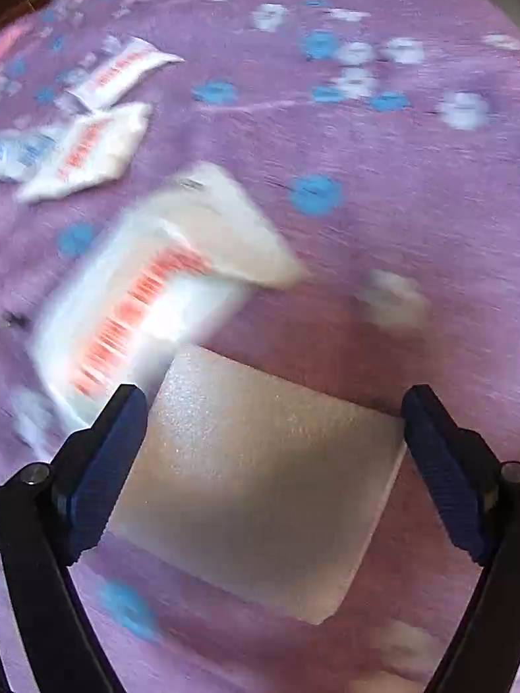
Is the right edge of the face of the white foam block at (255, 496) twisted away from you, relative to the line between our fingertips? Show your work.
Normal (right, down, forward): (-0.21, -0.29, -0.94)
Line between the fingertips: (1.00, 0.01, -0.03)
Result: no

